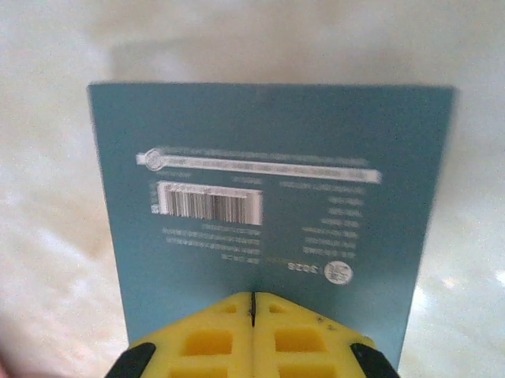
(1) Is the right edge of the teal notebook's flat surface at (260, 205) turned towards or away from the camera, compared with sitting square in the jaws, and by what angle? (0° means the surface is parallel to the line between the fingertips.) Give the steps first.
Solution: Normal (right, down, forward): x=-0.23, y=0.29, z=-0.93
Line between the fingertips: x=1.00, y=-0.01, z=-0.01
Result: 13° towards
